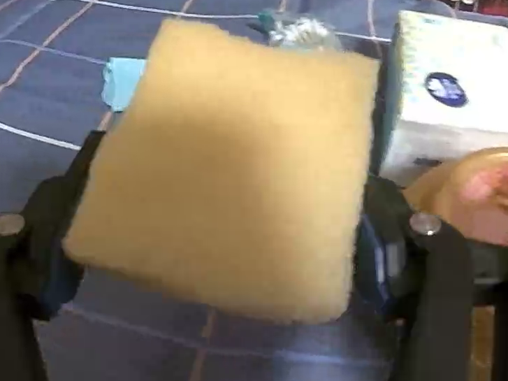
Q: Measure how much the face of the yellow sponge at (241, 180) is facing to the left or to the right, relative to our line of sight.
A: right by 4 deg
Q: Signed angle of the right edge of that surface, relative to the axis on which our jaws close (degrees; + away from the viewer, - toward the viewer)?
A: 0
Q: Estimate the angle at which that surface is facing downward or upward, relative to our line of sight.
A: up by 22 deg
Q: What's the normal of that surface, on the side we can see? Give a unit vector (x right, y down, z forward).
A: x=0.09, y=-0.35, z=-0.93
